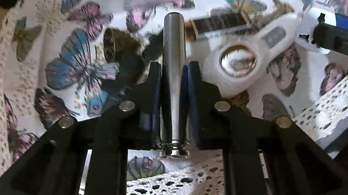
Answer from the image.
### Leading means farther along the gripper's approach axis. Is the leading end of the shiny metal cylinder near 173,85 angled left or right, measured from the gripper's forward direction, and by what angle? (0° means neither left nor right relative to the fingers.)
1 degree left

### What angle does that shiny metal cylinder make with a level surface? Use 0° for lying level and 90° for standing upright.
1 degree

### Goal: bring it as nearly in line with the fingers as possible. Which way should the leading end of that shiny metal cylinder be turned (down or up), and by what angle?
Turn it 31 degrees down

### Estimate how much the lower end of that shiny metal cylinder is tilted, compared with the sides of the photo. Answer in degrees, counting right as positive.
1

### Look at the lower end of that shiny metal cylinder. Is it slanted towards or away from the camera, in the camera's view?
Towards

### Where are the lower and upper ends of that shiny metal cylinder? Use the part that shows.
174,158 and 173,12

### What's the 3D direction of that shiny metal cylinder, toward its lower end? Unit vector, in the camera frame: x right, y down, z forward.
x=0.01, y=0.93, z=-0.36

